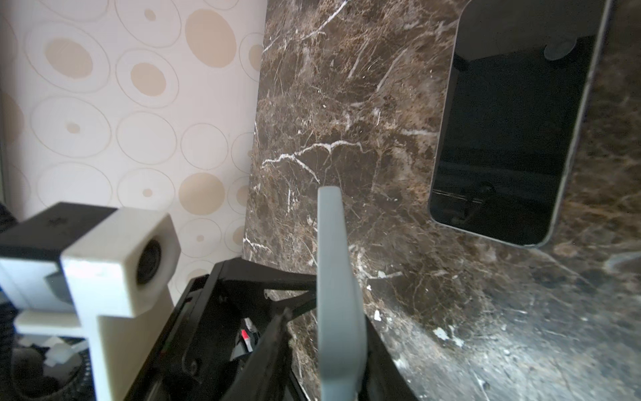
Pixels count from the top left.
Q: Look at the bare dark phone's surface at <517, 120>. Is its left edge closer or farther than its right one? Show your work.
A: Normal (right, down, forward): x=-0.82, y=-0.01, z=-0.57
Result: Farther.
